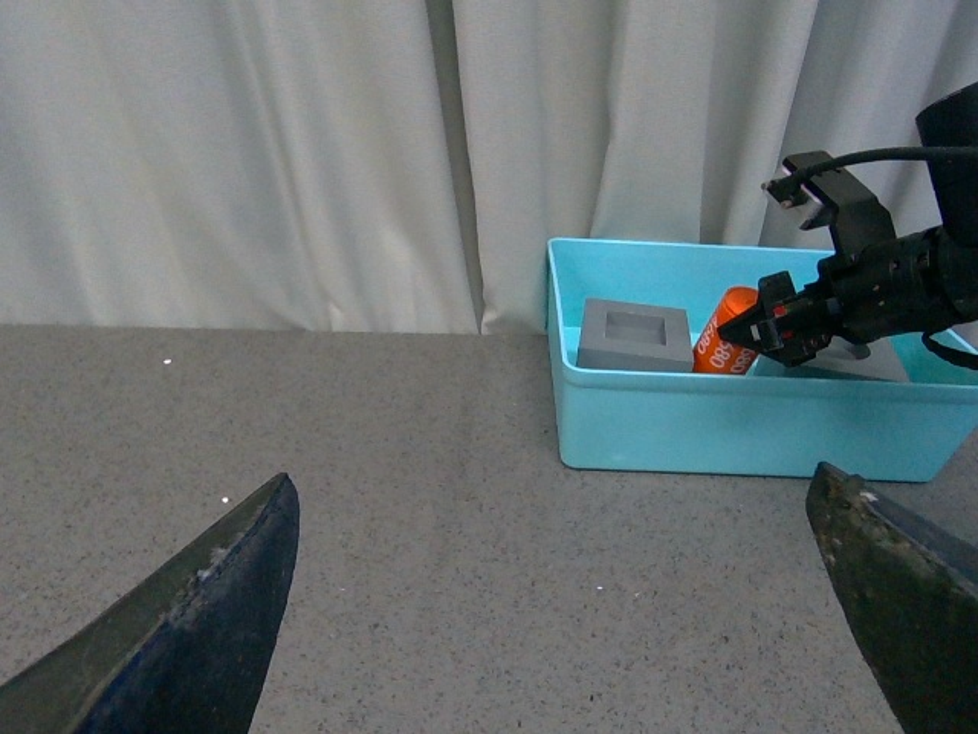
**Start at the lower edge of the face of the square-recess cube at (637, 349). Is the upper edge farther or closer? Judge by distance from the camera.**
Farther.

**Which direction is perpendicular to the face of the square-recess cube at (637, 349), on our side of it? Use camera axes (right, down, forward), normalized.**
(0.05, -0.83, -0.55)

